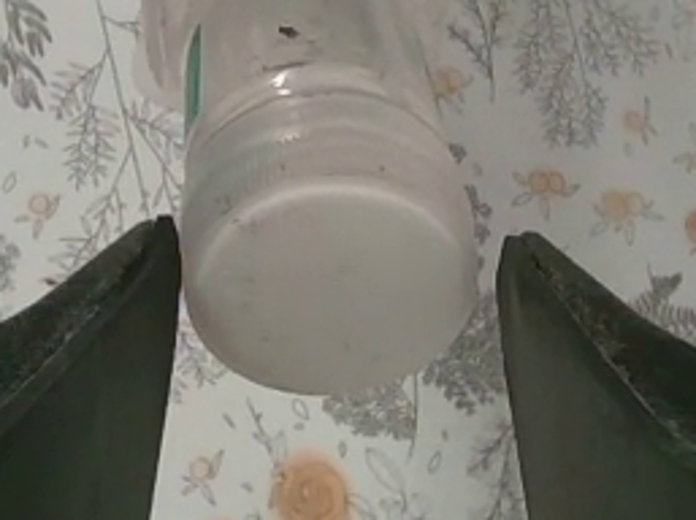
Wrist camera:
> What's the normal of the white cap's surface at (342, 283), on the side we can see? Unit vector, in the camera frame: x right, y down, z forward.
[0.11, 0.63, -0.77]
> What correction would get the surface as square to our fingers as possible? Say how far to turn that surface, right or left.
Turn it 7 degrees left
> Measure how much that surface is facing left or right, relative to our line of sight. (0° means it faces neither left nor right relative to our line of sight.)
8 degrees right
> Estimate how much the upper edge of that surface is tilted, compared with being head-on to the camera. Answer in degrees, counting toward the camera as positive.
41
